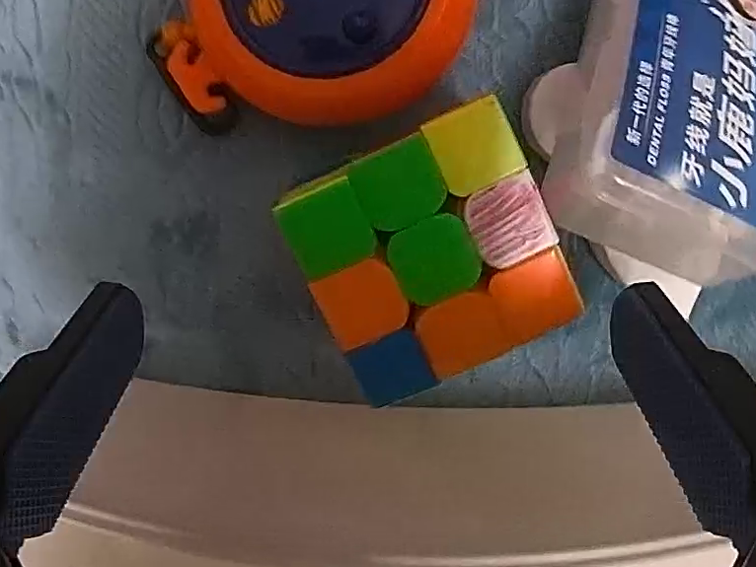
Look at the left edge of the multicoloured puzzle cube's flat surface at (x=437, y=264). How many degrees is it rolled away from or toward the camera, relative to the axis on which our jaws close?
Away by 3 degrees
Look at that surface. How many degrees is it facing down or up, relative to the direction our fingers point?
Up by 15 degrees
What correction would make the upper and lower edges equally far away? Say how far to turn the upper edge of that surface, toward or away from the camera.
Turn it away from the camera by 14 degrees
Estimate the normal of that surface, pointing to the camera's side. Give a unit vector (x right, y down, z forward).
x=-0.03, y=0.27, z=-0.96
